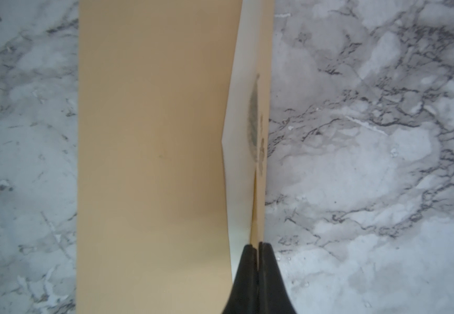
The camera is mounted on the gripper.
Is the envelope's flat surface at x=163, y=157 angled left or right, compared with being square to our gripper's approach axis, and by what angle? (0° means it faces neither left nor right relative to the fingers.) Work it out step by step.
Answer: Normal (right, down, forward): x=-0.04, y=0.04, z=-1.00
Fingers: x=0.14, y=-0.45, z=0.88
Result: 7° right.
